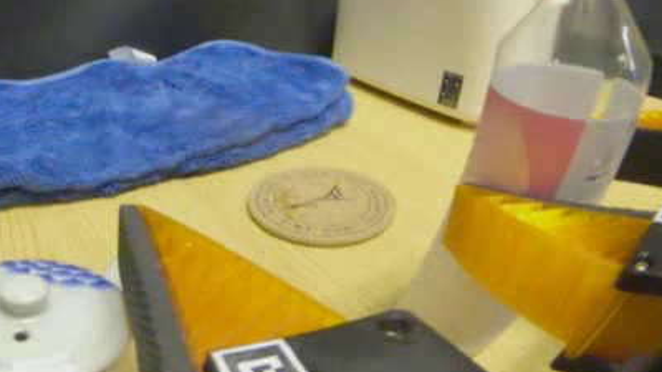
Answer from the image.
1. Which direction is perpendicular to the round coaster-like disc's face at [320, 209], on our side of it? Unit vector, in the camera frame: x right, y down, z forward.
[0.17, -0.83, -0.54]
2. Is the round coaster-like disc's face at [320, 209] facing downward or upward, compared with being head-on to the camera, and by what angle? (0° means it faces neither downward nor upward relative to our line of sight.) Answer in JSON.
{"direction": "up", "degrees": 54}
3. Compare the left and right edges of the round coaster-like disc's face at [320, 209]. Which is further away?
Right
